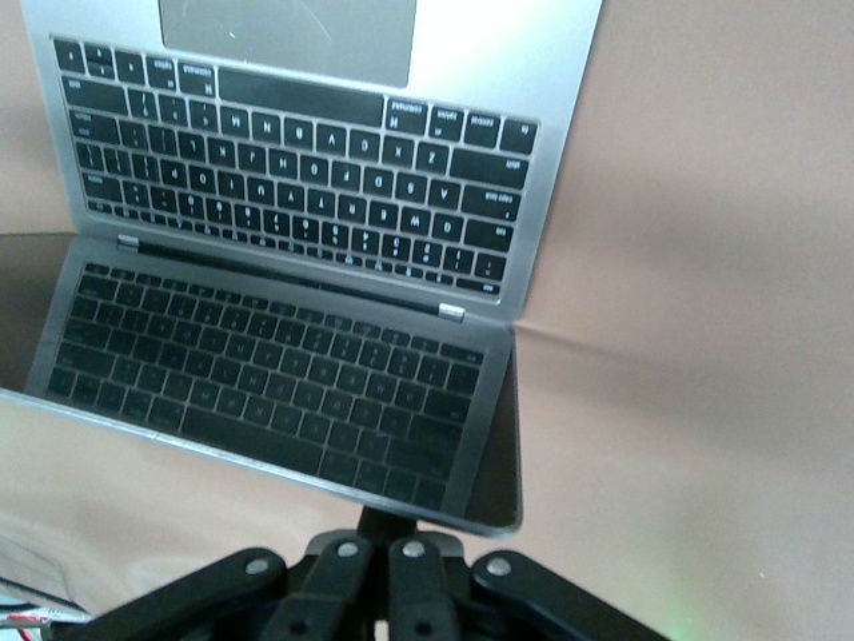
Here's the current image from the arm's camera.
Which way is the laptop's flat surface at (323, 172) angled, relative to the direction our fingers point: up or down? down
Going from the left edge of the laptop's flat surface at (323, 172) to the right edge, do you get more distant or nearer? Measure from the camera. nearer
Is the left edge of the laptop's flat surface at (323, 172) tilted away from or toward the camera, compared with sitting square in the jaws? away
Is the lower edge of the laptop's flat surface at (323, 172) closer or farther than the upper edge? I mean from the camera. farther
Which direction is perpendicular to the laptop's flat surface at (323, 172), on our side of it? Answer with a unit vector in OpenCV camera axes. (-0.19, 0.48, -0.86)
